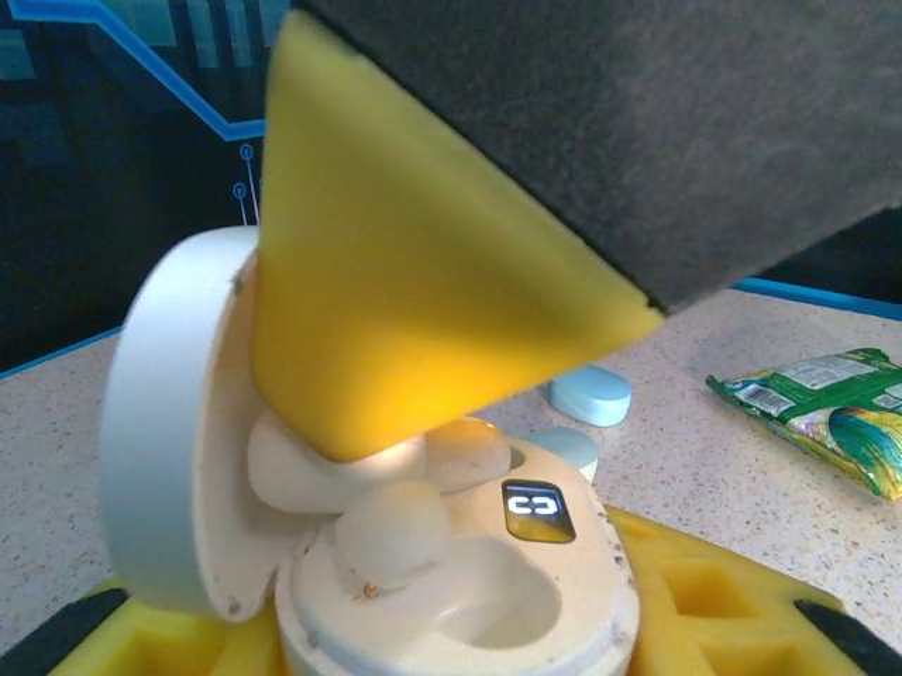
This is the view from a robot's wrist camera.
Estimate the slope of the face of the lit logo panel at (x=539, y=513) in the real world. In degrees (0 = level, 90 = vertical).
12 deg
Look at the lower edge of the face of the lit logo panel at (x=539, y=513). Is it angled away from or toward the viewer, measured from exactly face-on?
Toward
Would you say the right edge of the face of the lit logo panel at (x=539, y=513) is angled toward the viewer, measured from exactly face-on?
No
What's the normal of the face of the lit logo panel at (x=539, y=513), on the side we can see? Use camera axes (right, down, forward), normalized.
x=0.19, y=-0.91, z=-0.36
